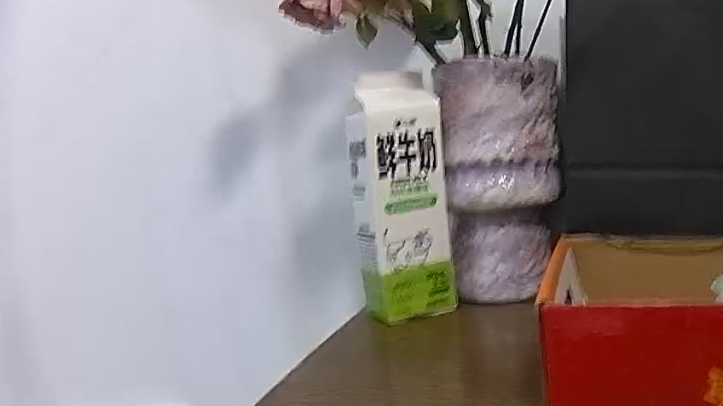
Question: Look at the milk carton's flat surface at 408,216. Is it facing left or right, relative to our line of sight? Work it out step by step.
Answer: Normal (right, down, forward): [0.27, 0.02, -0.96]
Result: right

